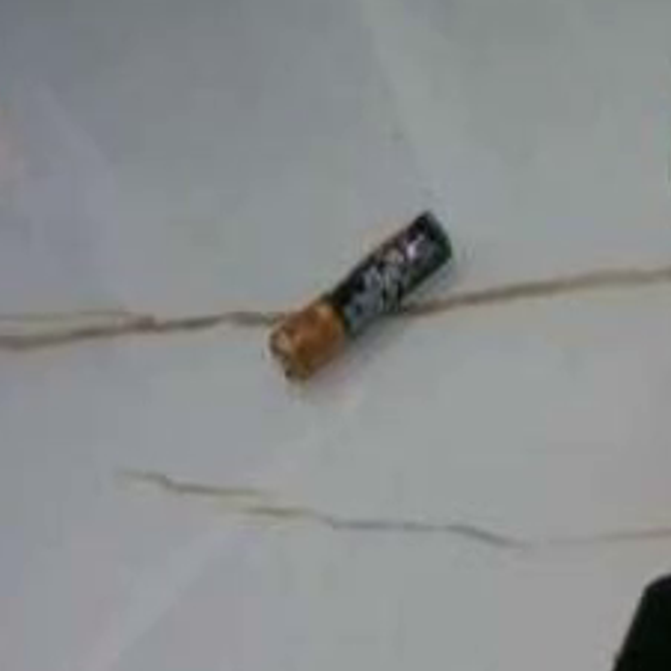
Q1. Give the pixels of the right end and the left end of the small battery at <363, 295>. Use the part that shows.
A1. <443, 230> and <279, 363>

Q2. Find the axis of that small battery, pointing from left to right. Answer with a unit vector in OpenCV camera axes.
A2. (0.80, -0.58, 0.12)

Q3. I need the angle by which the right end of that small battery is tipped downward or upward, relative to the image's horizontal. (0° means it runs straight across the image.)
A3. 39° up

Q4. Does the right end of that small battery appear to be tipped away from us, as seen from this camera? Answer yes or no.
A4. Yes

